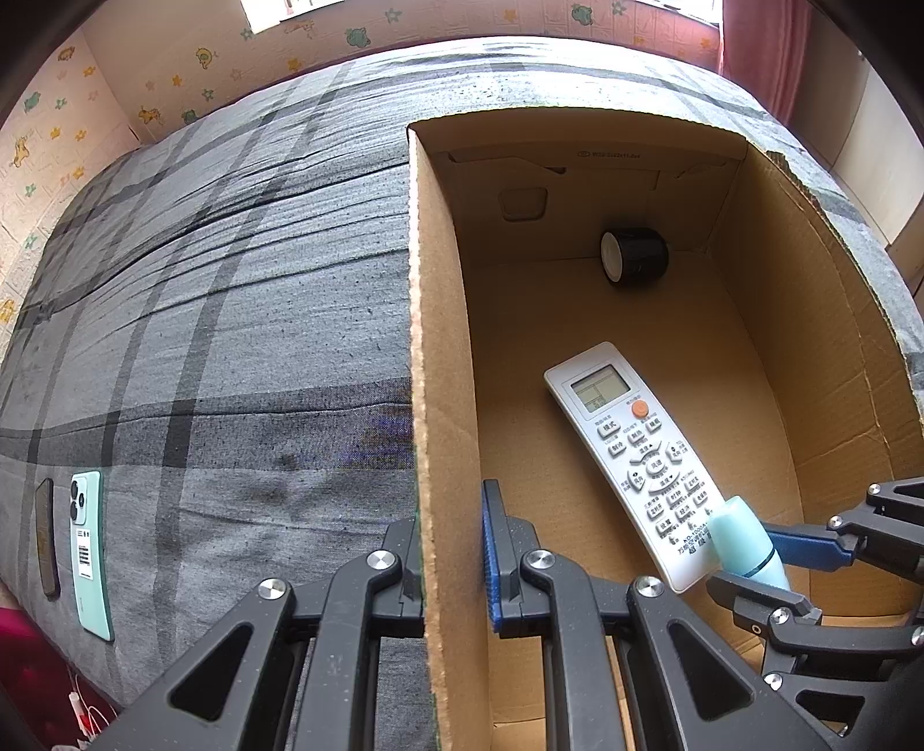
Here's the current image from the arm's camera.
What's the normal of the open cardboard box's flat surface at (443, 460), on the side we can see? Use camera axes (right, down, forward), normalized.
x=0.93, y=-0.23, z=-0.29
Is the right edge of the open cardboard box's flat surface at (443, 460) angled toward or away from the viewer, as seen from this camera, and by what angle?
68 degrees away from the viewer
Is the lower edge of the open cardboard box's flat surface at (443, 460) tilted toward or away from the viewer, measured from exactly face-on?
toward the viewer
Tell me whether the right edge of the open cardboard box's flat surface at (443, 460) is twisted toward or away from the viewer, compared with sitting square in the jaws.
away from the viewer
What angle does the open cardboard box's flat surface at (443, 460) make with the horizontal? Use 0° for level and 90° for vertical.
74 degrees
